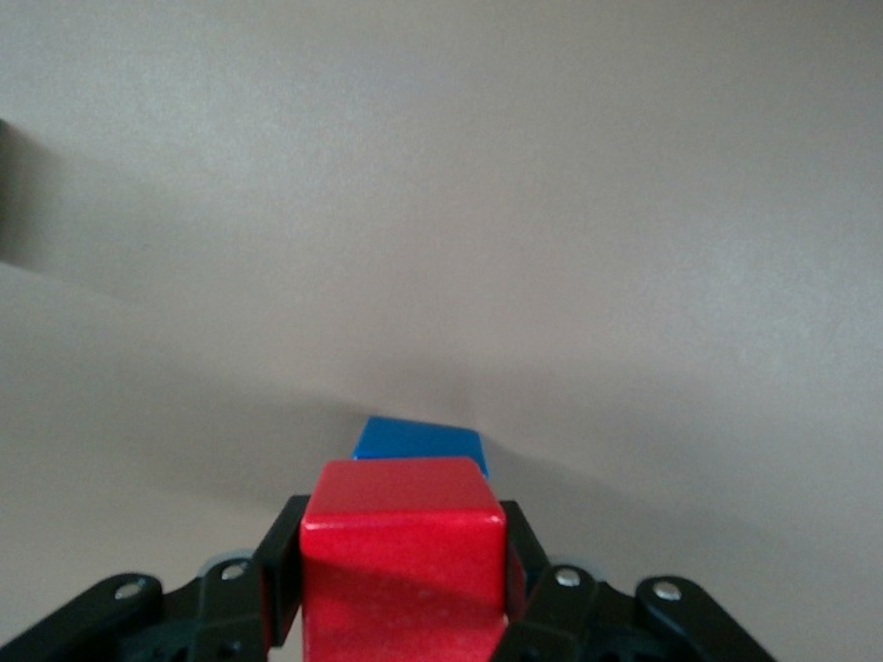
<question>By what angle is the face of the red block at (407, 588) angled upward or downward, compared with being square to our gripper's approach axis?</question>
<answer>Down by 3 deg.</answer>
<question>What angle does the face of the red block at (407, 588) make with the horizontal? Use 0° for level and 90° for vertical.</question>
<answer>5 deg.</answer>
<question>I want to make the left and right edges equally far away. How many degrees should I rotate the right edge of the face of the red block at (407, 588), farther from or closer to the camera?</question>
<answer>Turn it closer to the camera by 2 deg.</answer>
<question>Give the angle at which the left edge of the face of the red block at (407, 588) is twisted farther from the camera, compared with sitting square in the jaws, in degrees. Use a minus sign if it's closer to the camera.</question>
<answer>-5</answer>
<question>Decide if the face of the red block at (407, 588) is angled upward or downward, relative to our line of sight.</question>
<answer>Down.</answer>
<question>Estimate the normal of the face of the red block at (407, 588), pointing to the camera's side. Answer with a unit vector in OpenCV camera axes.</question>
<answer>[0.09, 0.16, -0.98]</answer>
